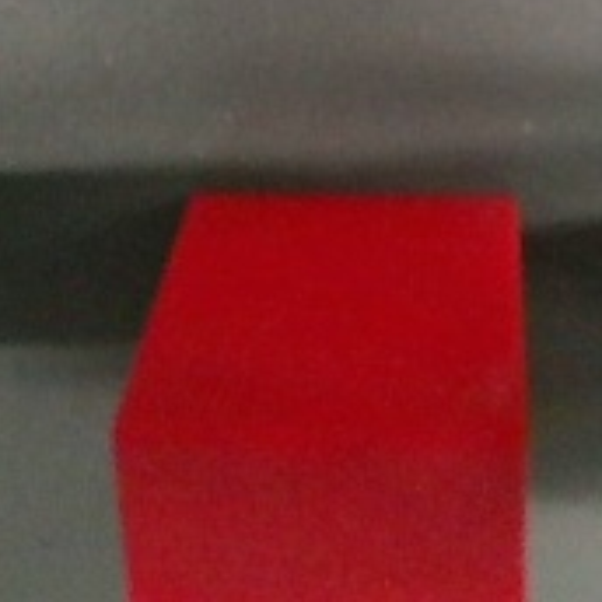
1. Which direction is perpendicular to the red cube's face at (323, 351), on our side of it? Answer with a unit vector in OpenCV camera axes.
x=-0.04, y=-0.70, z=-0.71
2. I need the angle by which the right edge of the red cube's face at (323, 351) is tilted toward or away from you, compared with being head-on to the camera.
3° toward me.
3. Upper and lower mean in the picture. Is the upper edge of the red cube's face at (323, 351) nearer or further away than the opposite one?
Further away.
